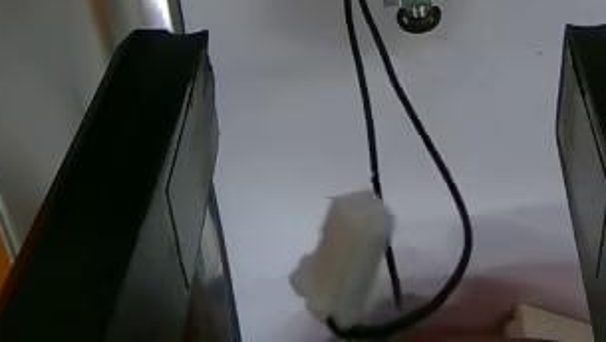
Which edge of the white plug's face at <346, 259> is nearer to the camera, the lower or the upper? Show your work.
Normal (right, down, forward): (-0.01, 0.79, -0.62)
Result: upper
